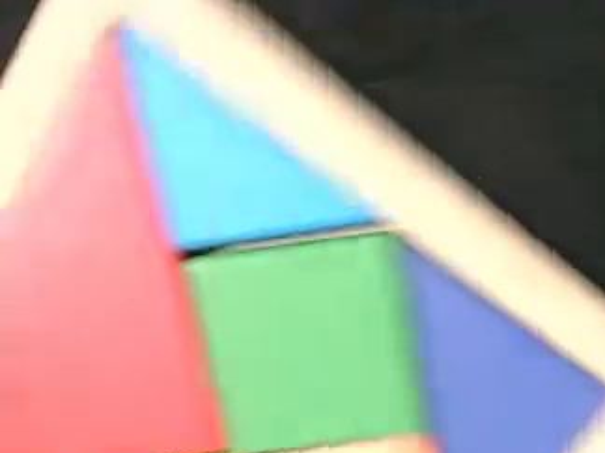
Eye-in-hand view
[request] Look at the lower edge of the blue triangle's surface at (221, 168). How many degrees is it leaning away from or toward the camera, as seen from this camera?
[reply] 1 deg away
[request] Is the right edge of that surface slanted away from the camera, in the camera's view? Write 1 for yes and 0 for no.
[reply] 0
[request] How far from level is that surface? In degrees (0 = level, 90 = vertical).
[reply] 1 deg
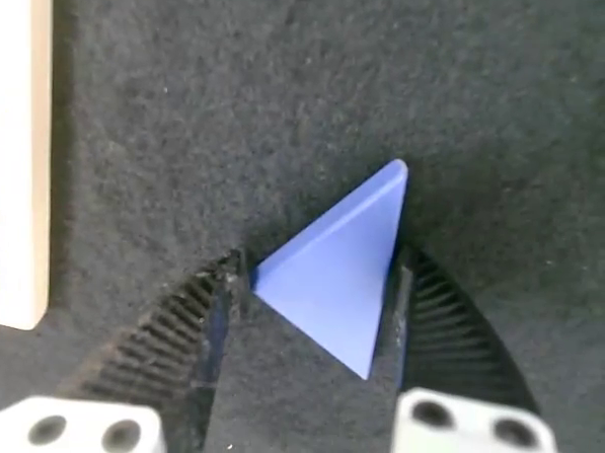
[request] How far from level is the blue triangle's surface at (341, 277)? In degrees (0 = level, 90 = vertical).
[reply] 1 deg
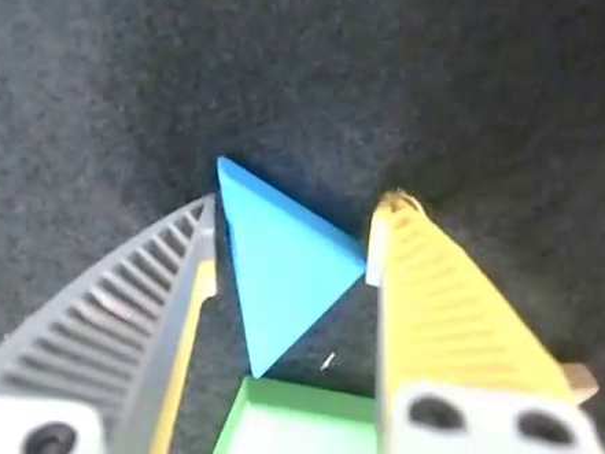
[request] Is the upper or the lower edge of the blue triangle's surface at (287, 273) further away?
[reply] lower
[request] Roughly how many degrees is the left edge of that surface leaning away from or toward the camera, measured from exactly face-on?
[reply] 0 deg
